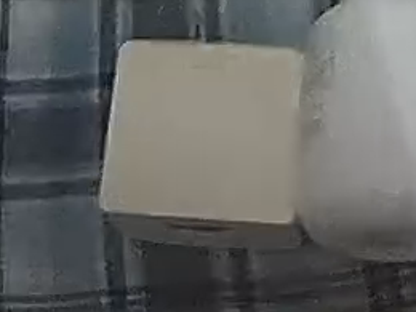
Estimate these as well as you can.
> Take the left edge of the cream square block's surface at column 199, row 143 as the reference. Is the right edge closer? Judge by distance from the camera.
Yes.
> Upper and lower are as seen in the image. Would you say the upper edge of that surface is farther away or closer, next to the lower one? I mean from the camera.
Farther away.
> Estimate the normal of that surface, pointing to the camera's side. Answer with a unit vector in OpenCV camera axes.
x=-0.15, y=-0.40, z=-0.91
